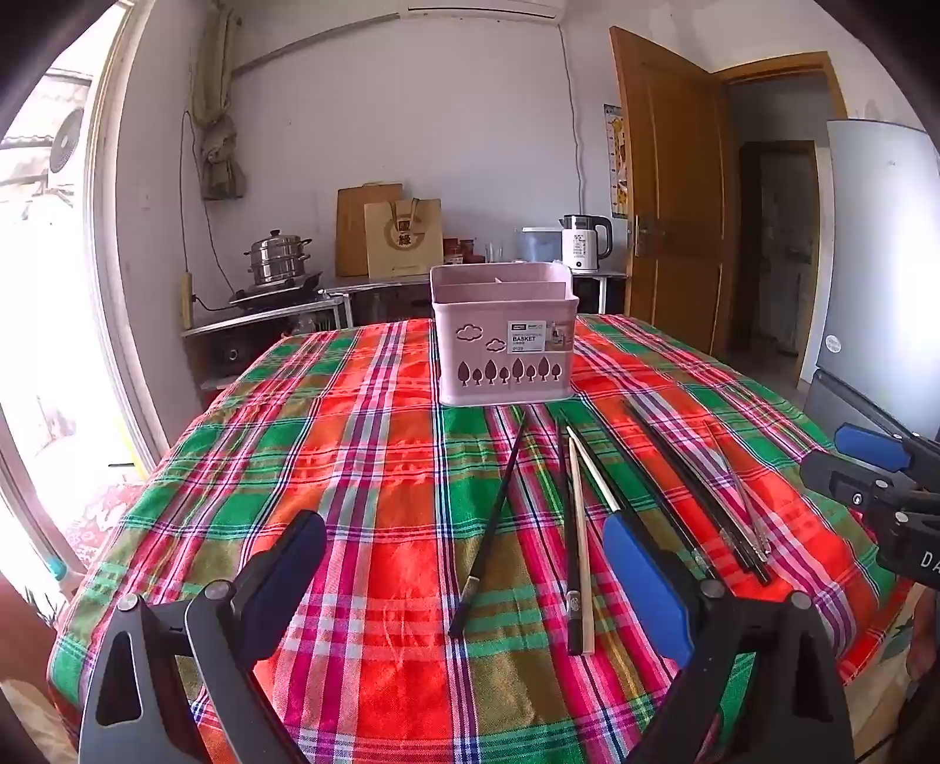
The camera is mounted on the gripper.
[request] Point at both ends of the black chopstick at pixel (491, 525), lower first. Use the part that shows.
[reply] (453, 637) and (526, 410)
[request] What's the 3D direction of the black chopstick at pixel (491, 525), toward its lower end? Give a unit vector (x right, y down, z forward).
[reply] (-0.27, 0.40, -0.88)
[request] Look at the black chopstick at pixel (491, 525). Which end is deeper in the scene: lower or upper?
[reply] upper
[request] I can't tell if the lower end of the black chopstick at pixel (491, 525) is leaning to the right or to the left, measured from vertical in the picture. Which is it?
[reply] left
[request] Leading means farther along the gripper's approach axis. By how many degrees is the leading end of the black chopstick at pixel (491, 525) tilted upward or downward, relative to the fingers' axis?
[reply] 14 deg up
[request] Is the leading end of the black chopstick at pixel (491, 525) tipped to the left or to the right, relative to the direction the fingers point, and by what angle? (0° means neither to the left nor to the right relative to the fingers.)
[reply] 17 deg right
